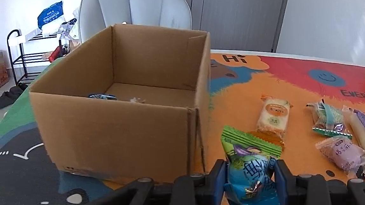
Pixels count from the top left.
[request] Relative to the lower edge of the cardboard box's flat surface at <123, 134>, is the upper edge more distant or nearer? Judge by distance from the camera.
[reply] nearer
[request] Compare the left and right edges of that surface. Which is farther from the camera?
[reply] left
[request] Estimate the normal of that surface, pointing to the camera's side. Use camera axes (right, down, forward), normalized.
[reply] [-0.14, 0.51, -0.85]
